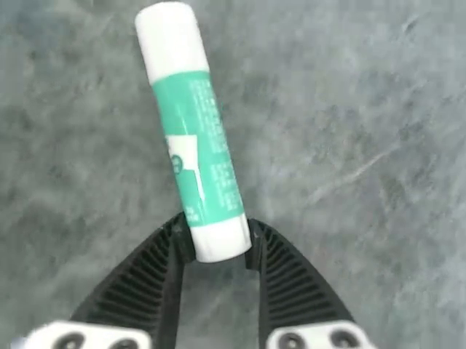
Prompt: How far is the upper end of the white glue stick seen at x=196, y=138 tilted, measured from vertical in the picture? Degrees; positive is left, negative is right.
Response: 14

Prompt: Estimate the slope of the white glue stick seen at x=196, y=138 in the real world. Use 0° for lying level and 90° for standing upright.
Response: 3°.

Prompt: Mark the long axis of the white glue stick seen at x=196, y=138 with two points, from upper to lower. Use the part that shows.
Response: x=161, y=2 and x=227, y=258

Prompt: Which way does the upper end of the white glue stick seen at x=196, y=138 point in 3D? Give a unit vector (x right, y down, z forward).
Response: [-0.24, -0.97, -0.08]

